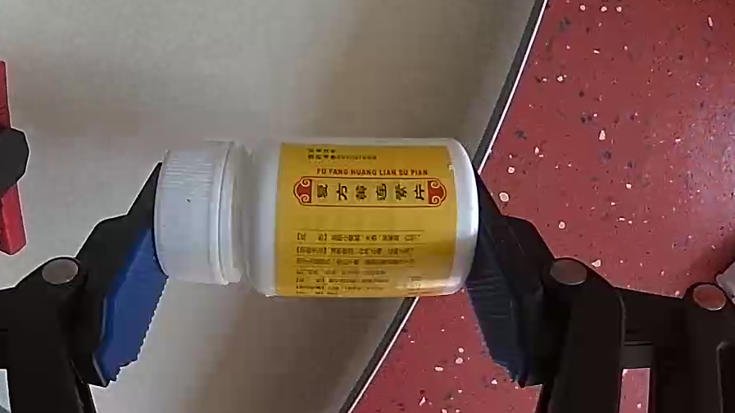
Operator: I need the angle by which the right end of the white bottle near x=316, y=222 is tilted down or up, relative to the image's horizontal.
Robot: 0°.
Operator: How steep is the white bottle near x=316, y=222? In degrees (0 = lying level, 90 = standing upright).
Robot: 2°.
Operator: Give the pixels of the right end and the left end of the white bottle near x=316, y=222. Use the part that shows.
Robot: x=478, y=217 and x=154, y=215
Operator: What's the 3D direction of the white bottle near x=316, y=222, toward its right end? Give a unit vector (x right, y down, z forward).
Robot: [1.00, -0.01, 0.04]
